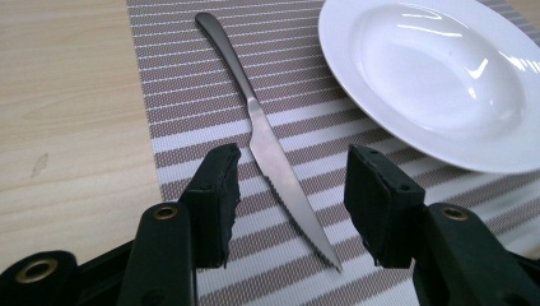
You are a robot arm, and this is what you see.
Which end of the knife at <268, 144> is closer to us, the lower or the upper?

lower

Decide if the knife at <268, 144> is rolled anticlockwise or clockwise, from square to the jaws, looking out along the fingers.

anticlockwise

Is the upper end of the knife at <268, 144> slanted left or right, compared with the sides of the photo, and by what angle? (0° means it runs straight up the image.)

24 degrees left

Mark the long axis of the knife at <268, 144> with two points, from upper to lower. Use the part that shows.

<207, 9> and <328, 276>

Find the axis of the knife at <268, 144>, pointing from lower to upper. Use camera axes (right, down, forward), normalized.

x=-0.38, y=-0.85, z=0.37

